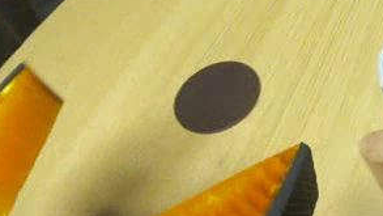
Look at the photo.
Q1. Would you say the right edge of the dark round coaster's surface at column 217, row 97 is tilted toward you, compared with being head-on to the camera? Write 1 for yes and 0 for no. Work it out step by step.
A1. Normal (right, down, forward): (-0.51, -0.56, -0.65)
Result: 1

